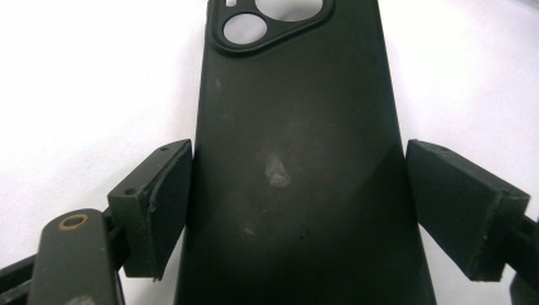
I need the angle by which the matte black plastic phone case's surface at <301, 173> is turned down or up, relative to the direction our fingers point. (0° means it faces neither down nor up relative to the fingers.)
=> 37° up
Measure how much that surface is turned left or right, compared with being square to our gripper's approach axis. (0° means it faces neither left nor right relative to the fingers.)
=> 4° left
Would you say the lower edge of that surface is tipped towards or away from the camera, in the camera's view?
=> Towards
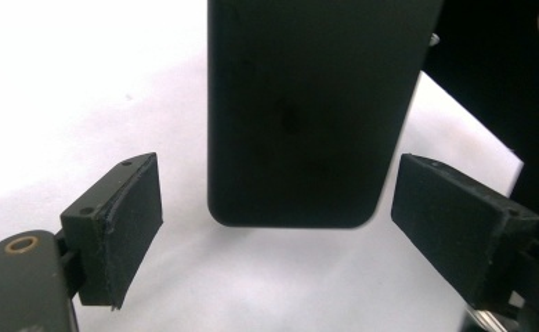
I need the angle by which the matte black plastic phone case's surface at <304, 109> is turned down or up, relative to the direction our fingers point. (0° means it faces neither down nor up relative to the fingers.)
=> 7° down
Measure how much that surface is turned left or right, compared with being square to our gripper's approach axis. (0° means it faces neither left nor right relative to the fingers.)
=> 3° right
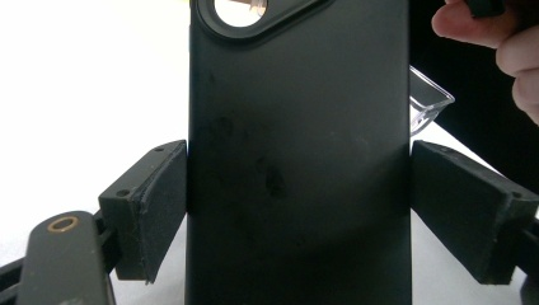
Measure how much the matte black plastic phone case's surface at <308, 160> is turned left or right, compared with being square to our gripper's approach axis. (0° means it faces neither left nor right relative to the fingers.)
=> 1° left
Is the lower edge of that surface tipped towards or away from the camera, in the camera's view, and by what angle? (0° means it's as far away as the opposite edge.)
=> 4° towards
